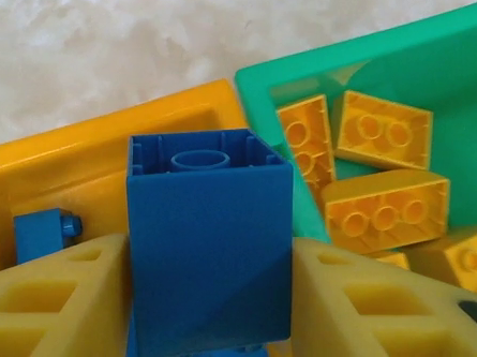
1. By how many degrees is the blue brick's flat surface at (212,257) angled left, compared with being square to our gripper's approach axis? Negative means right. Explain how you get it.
Normal (right, down, forward): [0.21, 0.30, -0.93]
Fingers: [-0.06, -0.59, 0.81]
Result: -8
